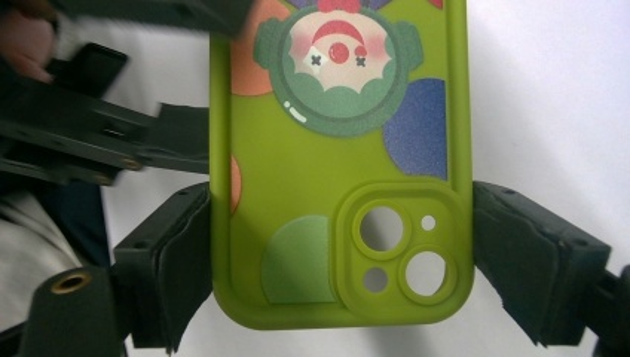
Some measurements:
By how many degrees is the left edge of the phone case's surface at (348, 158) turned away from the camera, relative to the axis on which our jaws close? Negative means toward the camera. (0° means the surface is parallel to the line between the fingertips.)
-1
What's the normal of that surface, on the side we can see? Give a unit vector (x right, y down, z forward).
[0.02, 0.01, -1.00]
